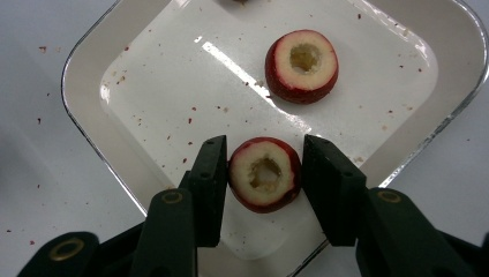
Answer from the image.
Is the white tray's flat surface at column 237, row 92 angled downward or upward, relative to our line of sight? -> Up
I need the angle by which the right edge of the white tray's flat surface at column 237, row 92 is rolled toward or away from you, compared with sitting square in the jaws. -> Toward by 11°
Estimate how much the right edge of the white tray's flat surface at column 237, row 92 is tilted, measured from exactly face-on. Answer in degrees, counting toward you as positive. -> 13
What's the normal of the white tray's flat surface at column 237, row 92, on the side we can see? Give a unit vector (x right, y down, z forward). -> (-0.19, -0.16, -0.97)
